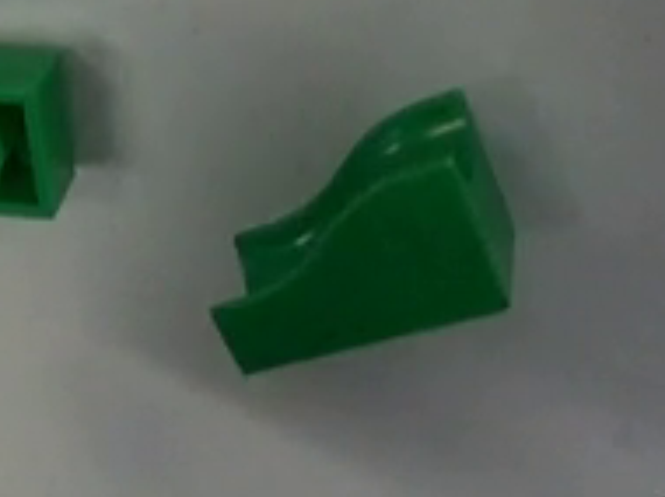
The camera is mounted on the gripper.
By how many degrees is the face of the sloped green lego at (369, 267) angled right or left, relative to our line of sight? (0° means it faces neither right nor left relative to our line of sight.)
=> 7 deg left
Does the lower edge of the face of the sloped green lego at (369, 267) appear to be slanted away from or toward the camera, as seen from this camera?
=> away
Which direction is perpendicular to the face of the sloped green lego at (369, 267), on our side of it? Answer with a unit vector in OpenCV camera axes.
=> x=-0.13, y=0.53, z=-0.84
